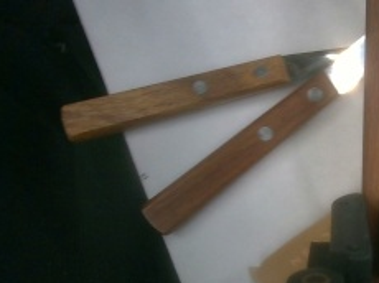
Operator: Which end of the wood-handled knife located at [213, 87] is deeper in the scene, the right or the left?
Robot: The left end.
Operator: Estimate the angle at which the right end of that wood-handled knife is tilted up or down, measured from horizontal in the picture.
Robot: 14° up.
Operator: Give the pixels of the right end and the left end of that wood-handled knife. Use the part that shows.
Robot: [341, 55] and [62, 126]
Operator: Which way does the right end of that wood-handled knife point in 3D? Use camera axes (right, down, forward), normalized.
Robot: (0.92, -0.28, -0.28)
